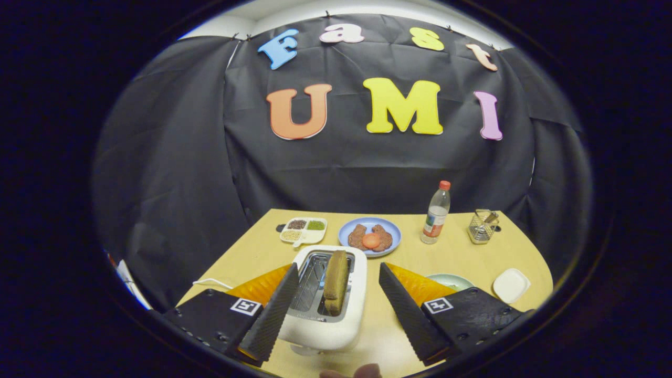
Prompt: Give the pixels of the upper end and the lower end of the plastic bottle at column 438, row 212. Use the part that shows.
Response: column 445, row 180 and column 427, row 243

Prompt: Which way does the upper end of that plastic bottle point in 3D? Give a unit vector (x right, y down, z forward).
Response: [0.02, -0.96, -0.29]

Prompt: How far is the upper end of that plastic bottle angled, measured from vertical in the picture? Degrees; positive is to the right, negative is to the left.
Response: 16

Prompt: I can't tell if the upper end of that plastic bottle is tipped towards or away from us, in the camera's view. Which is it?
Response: towards

